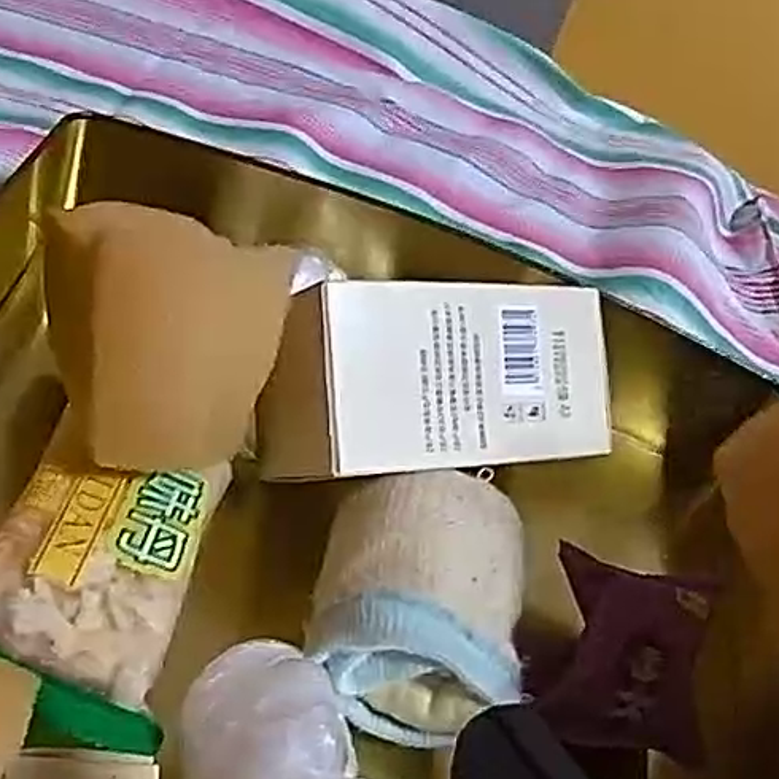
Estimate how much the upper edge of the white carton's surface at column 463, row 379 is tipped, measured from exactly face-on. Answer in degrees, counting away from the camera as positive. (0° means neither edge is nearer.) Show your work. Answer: Normal (right, down, forward): x=0.52, y=-0.06, z=-0.85
Result: 5
